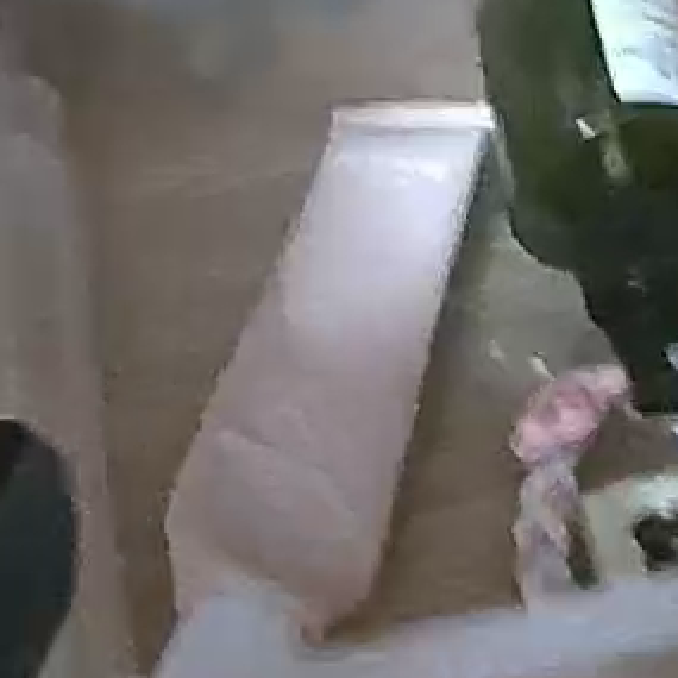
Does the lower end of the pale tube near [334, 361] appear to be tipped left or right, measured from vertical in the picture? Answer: Left.
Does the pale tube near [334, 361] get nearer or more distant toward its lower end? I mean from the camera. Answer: Nearer.
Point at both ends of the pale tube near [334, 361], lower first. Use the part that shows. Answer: [245, 634] and [427, 88]
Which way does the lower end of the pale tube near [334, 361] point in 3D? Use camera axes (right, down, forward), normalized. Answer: [-0.24, 0.72, -0.65]
